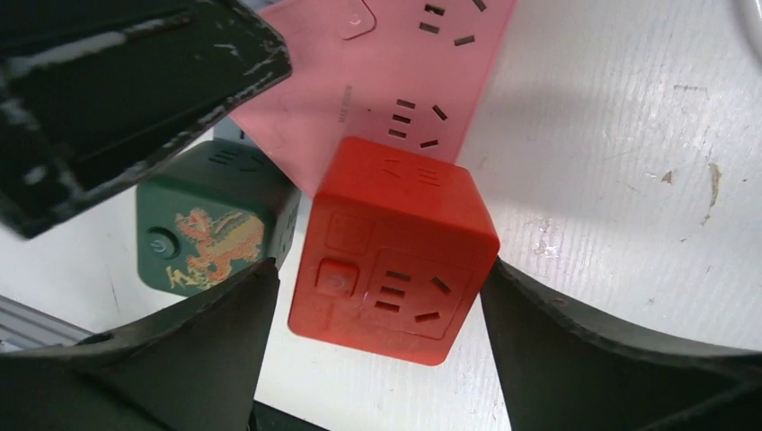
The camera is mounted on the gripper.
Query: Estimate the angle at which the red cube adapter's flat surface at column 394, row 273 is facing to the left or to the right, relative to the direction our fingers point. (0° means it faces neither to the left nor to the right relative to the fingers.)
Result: to the left by 1°
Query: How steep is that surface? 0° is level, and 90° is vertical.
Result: 20°
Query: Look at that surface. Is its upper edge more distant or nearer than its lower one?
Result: nearer
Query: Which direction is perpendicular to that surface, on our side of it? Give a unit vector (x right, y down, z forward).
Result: (-0.02, 0.41, -0.91)
